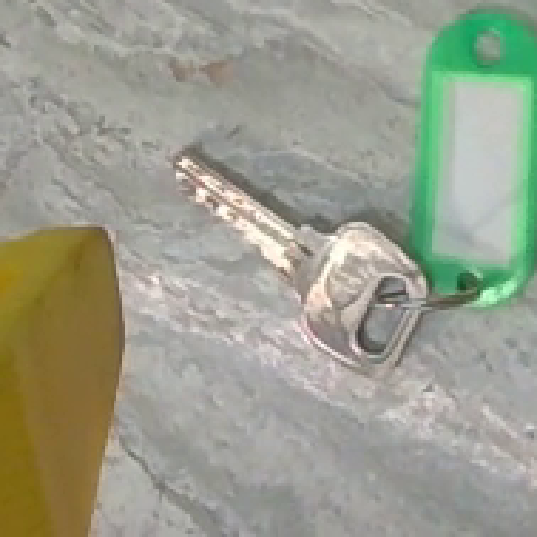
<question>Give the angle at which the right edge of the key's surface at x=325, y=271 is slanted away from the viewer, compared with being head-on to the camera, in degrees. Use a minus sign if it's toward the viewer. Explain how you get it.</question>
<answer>Normal (right, down, forward): [-0.50, 0.27, -0.82]
Result: -28</answer>
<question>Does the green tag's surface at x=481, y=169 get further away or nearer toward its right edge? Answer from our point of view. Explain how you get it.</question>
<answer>Normal (right, down, forward): [-0.46, 0.21, -0.86]
Result: Nearer</answer>
